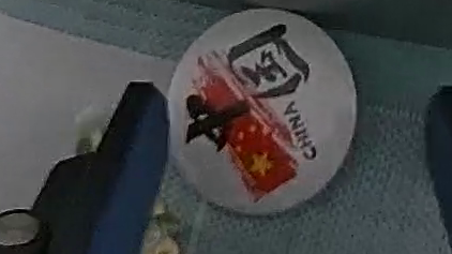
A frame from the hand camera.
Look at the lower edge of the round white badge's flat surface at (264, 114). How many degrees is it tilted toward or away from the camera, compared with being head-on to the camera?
Toward the camera by 6°
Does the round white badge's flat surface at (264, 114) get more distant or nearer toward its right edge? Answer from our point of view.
Nearer
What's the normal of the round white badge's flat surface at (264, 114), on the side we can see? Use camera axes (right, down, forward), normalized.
[-0.45, -0.09, -0.89]
